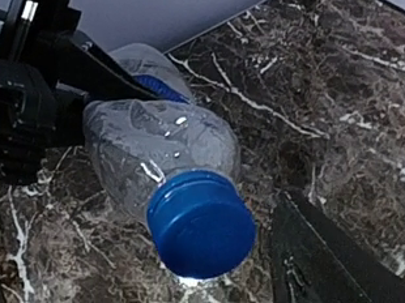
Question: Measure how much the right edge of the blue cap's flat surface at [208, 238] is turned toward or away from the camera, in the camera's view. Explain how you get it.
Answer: Normal (right, down, forward): (0.26, 0.33, -0.91)
Result: away from the camera by 18 degrees

